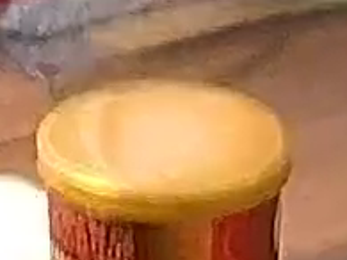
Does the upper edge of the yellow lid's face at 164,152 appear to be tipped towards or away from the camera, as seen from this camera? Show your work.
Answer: Normal (right, down, forward): x=0.02, y=-0.89, z=-0.45
Result: away
